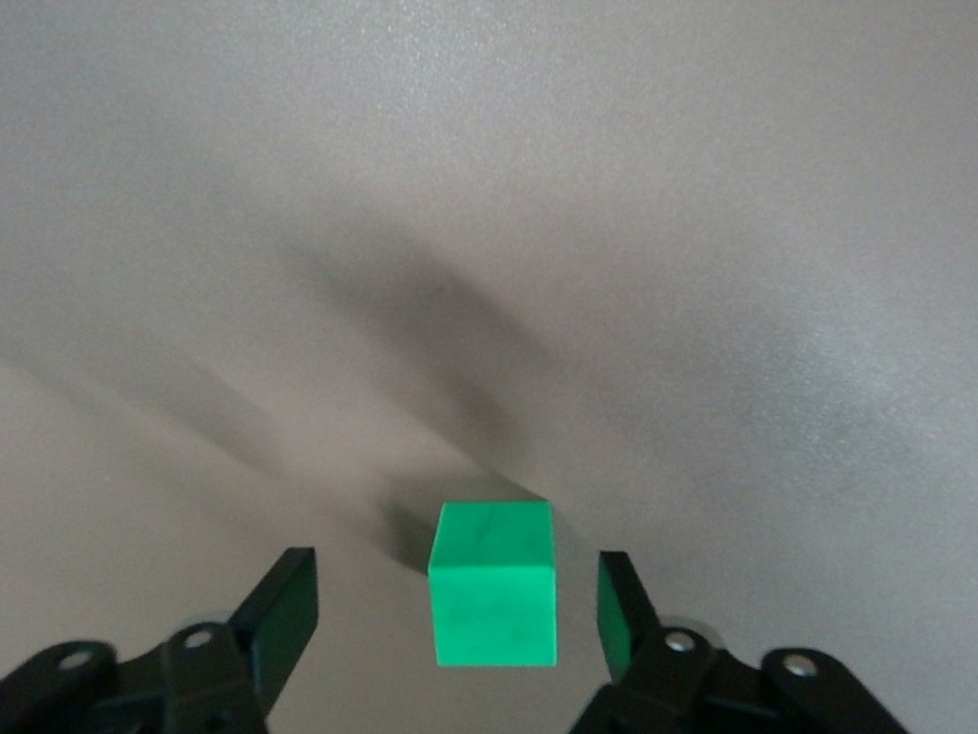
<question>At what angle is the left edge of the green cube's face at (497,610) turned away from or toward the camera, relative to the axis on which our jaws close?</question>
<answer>4° away</answer>
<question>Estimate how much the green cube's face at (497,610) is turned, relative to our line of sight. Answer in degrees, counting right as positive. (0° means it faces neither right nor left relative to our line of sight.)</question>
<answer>-5</answer>
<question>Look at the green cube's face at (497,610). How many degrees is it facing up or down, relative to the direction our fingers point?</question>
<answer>10° down</answer>
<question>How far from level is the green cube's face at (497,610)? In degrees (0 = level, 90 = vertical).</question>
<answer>3°</answer>
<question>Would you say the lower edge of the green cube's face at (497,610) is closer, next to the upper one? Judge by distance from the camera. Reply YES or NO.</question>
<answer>NO</answer>
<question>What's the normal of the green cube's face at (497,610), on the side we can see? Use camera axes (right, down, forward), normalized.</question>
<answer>[-0.08, 0.25, -0.97]</answer>
